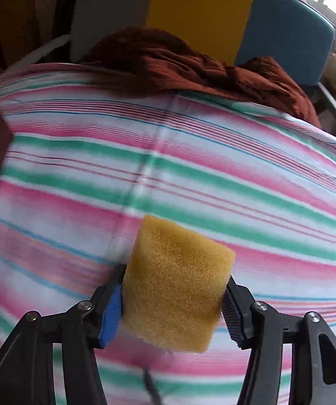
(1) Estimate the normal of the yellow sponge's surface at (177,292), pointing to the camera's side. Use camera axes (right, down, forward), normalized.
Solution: x=-0.07, y=-0.28, z=-0.96
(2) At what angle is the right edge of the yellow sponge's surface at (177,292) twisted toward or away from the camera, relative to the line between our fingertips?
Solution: Toward by 3°.
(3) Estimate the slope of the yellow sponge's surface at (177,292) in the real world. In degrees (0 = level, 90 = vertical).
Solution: 16°.
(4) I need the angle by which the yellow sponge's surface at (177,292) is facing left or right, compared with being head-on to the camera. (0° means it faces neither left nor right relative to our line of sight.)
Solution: Left by 2°.
